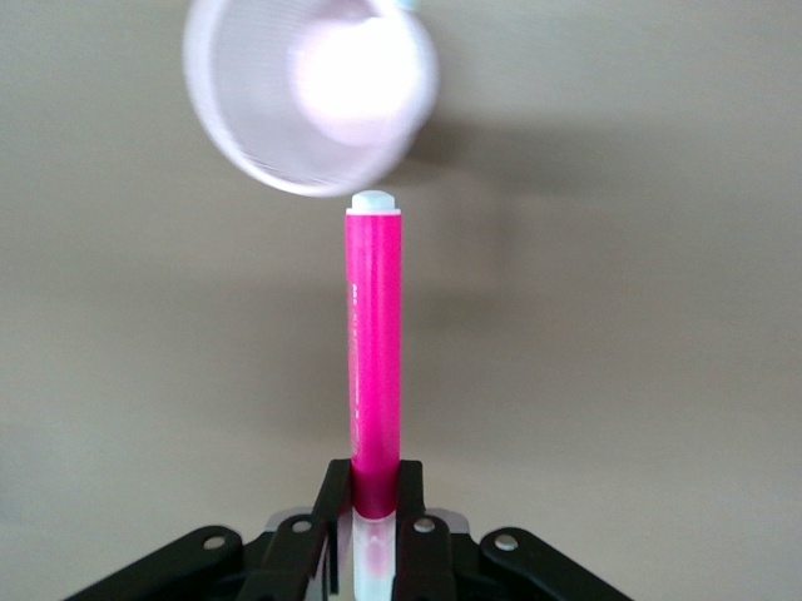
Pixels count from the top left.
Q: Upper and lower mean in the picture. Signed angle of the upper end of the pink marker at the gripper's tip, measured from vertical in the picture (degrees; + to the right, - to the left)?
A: -1
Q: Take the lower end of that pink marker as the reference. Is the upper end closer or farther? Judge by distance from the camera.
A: closer
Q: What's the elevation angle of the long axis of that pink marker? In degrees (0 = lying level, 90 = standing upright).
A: 14°
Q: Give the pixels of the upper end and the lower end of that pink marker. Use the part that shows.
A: (373, 190) and (377, 519)
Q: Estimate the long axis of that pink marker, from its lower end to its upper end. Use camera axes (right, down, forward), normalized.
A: [0.00, -0.98, -0.21]
